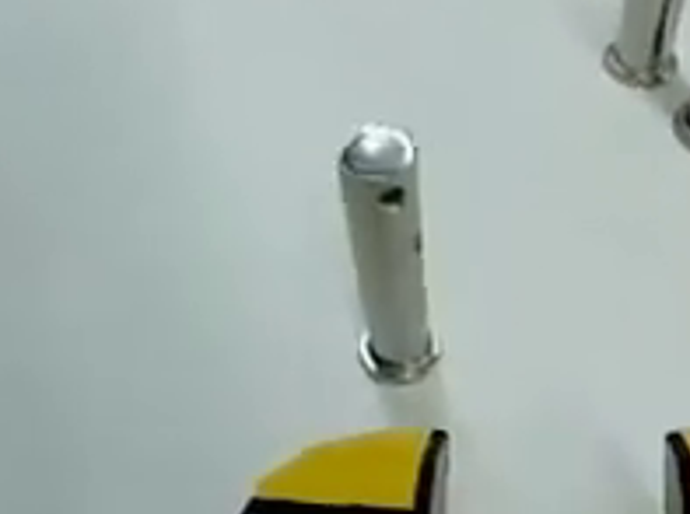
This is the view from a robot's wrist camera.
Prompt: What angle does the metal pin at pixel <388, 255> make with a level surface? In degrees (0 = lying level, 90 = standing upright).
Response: 89 deg.

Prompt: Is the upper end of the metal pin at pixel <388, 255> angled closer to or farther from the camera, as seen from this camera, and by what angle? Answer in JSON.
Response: {"direction": "closer", "degrees": 51}

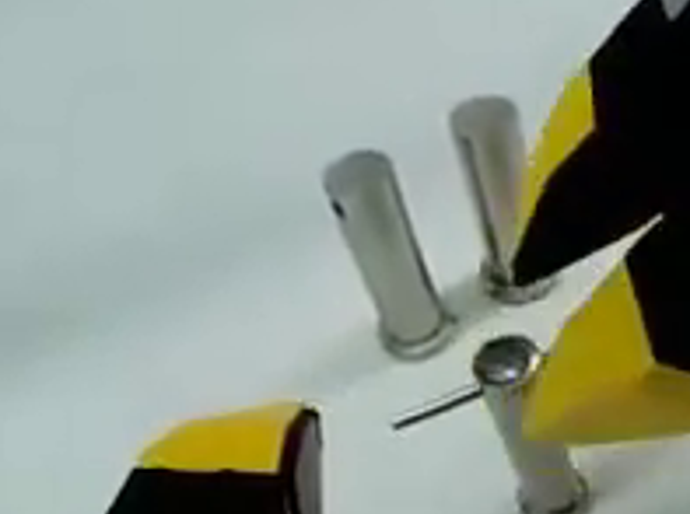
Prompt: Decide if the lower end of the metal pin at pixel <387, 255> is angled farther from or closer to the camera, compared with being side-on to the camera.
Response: Farther.

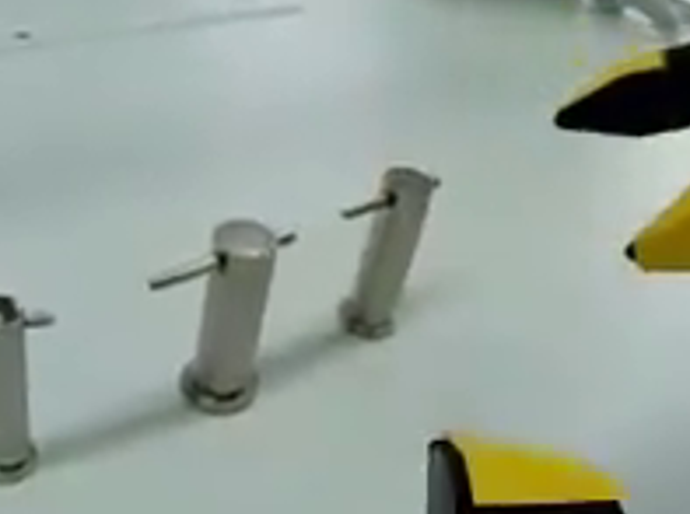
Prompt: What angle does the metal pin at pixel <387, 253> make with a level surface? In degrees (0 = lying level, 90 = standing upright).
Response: 84 deg.

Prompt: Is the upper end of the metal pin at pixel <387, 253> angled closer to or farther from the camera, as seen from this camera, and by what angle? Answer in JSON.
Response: {"direction": "closer", "degrees": 27}

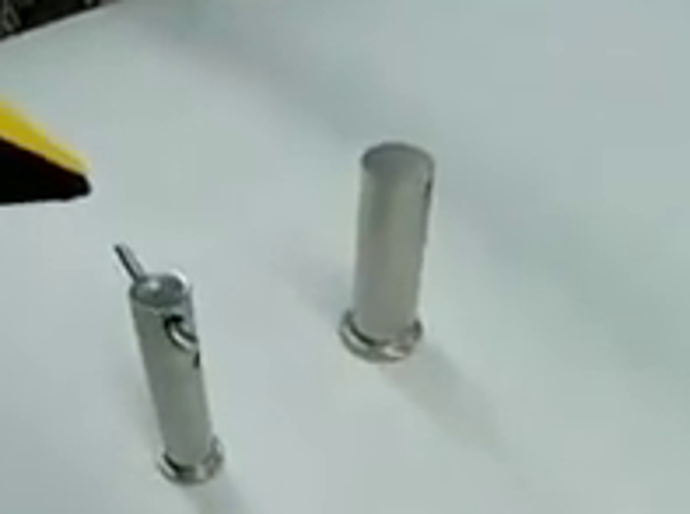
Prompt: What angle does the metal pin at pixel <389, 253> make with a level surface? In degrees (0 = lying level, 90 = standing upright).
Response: 88 deg.

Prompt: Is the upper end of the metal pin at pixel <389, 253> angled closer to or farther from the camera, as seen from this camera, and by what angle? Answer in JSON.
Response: {"direction": "closer", "degrees": 38}

